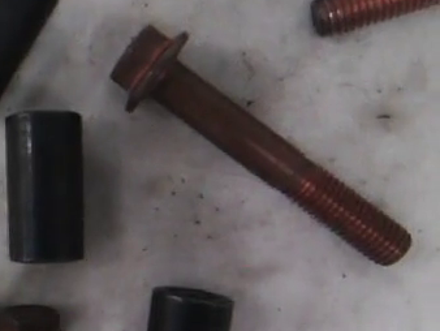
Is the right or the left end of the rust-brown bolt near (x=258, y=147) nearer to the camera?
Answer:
left
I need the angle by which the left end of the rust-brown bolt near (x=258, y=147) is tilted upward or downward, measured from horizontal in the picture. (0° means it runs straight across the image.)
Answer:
36° up
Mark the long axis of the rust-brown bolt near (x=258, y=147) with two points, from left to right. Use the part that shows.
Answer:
(x=125, y=51) and (x=404, y=254)
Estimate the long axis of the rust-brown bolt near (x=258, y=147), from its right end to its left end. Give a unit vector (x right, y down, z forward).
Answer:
(-0.78, -0.60, -0.14)
